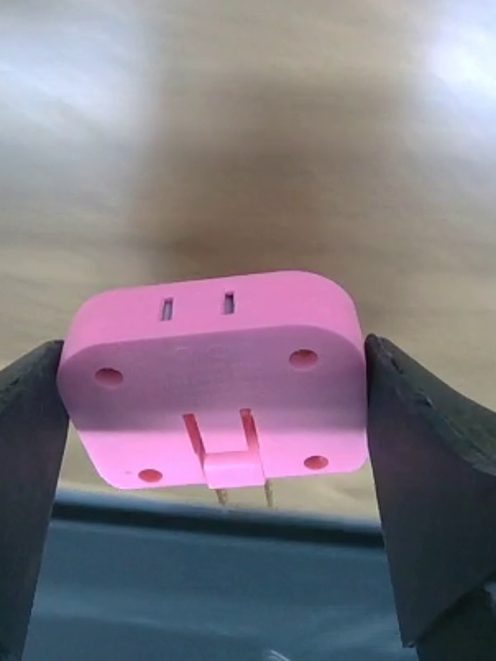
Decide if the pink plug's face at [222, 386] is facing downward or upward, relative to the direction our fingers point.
up
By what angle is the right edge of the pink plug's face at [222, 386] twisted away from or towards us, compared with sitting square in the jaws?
1 degree towards
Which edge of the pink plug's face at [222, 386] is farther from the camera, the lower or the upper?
lower
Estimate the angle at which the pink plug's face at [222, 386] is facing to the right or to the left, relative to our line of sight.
3 degrees left
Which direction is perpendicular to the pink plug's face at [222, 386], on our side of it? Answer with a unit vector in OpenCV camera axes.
(-0.01, 0.66, -0.75)
